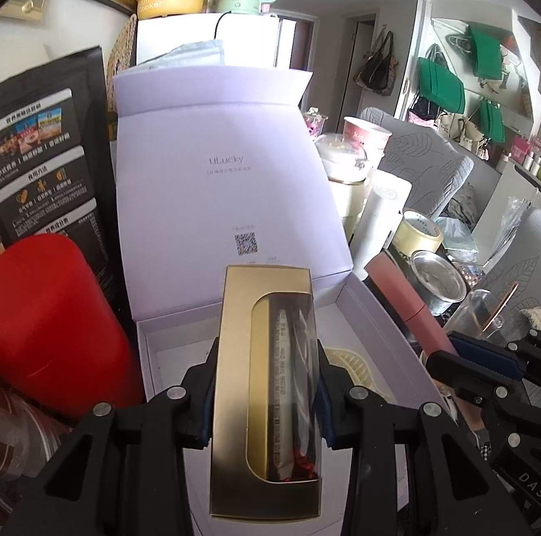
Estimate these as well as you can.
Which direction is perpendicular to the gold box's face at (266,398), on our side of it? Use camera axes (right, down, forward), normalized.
x=0.16, y=-0.55, z=-0.82
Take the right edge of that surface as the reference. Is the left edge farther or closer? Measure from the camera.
closer
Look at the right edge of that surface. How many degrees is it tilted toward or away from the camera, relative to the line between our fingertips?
away from the camera by 7°
